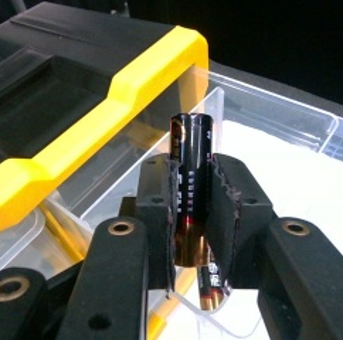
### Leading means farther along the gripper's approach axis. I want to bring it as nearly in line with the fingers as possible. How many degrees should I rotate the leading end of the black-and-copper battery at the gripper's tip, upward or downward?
turn it 73° down

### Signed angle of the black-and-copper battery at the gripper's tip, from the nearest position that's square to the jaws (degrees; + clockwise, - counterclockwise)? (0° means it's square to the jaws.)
1

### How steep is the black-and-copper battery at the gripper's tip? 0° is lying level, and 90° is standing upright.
41°

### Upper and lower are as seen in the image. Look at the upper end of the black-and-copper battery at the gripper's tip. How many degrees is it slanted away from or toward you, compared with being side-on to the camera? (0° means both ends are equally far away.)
5° toward

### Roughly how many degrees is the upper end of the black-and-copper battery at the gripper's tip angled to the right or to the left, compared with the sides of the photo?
1° right

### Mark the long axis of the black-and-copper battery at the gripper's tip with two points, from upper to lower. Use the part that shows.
(x=194, y=113) and (x=190, y=266)

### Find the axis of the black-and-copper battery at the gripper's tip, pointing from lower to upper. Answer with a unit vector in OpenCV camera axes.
(0.02, -1.00, -0.02)

